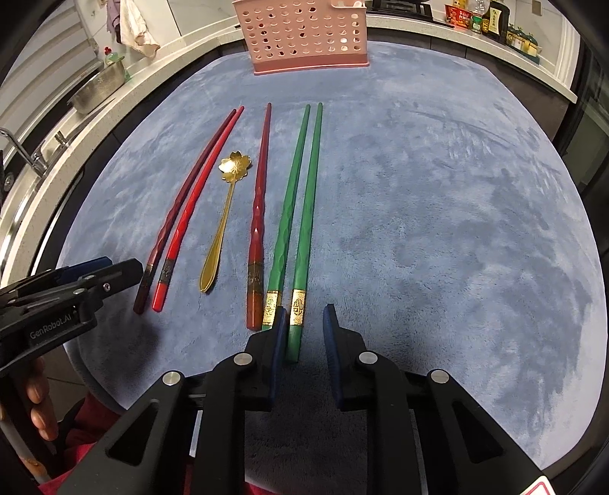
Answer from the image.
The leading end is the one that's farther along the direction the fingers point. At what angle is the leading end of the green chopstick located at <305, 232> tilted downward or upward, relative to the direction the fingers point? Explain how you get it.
Ends: upper <320, 103>; lower <291, 362>
Axis, lower to upper (right, down, forward): (0.10, -0.88, 0.47)
Fingers: (0.01, -0.22, 0.98)
Result: Up by 49°
